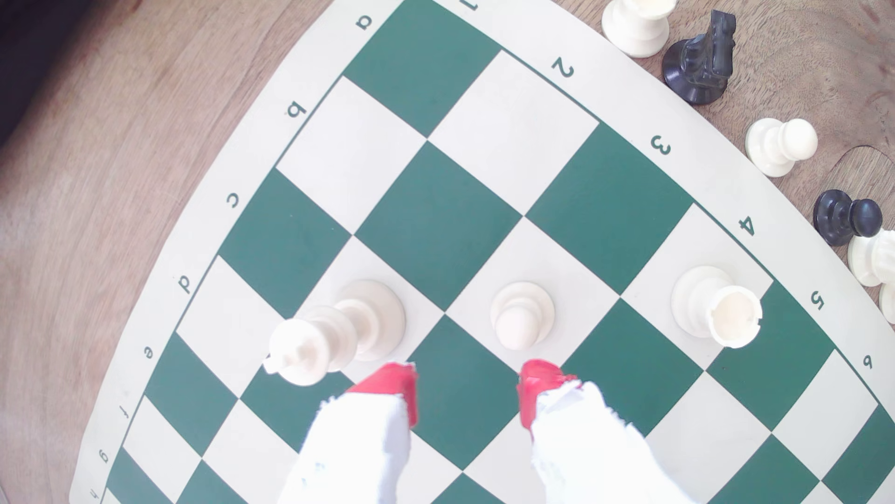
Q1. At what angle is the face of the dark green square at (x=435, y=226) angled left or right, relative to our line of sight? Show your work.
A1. Normal (right, down, forward): (-0.18, 0.04, -0.98)
Result: left by 12 deg

